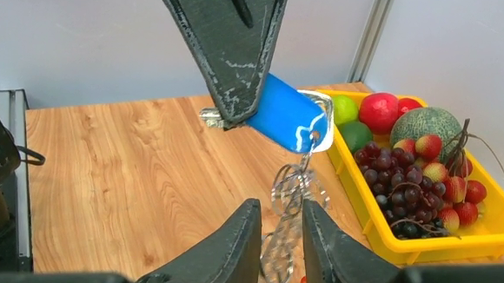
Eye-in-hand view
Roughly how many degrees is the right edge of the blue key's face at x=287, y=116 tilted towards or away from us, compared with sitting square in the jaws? Away by 6 deg.
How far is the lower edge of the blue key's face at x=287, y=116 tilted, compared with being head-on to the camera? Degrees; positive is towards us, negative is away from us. 5
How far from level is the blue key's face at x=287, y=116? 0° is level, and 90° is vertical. 52 deg.
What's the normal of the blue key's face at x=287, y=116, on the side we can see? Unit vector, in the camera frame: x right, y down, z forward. x=-0.01, y=-0.03, z=-1.00
